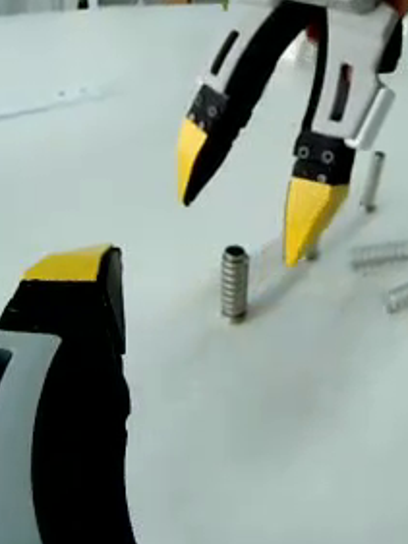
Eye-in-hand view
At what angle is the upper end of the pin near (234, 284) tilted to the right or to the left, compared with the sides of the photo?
Right by 2°.
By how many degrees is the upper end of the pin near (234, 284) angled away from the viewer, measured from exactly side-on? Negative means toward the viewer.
-45
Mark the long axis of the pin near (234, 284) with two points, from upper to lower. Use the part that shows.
(235, 246) and (233, 321)
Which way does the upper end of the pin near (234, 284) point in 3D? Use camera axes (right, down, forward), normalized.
x=0.01, y=-0.73, z=-0.69
